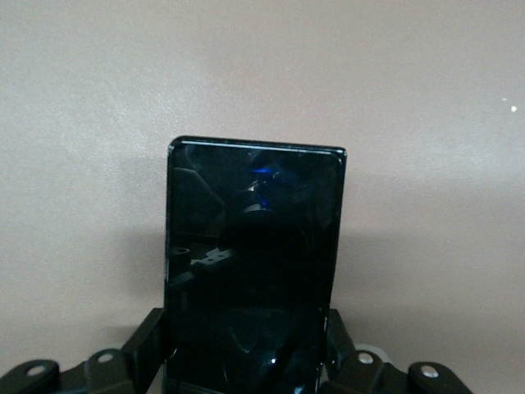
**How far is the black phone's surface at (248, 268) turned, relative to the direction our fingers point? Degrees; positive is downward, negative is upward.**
2

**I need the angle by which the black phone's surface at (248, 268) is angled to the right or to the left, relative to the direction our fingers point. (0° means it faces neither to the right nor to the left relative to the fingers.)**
Left by 3 degrees

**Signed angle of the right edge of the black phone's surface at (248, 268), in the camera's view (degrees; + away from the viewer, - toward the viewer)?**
-6

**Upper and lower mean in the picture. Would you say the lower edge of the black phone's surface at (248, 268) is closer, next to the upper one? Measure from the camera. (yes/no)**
No

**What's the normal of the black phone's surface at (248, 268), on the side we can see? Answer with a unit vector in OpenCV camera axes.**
x=-0.06, y=0.11, z=-0.99

